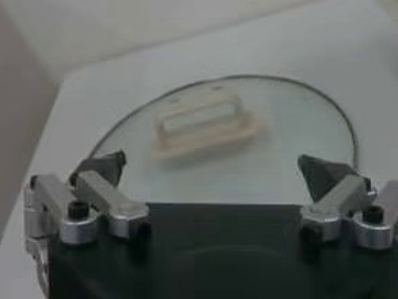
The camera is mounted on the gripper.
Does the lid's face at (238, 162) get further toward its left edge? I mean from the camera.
yes
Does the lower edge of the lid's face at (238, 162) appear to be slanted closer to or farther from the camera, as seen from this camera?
closer to the camera
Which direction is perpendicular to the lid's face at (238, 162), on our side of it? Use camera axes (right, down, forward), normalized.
(-0.25, -0.73, -0.64)
